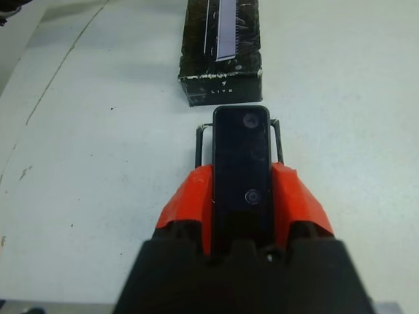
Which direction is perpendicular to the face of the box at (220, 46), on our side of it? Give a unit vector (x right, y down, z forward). [-0.22, -0.48, -0.85]
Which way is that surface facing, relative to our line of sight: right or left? left
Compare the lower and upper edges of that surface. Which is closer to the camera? lower
